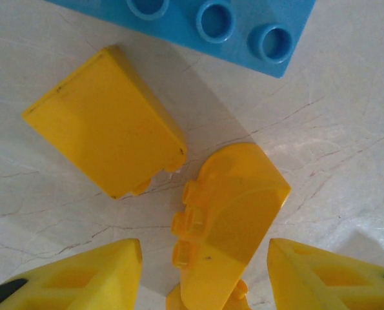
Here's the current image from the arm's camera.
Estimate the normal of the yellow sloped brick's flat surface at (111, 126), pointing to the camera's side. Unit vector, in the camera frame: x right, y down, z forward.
x=0.09, y=0.45, z=-0.89

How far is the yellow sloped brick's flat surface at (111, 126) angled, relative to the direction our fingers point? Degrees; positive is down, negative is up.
1

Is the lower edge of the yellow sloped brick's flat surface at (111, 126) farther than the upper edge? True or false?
True

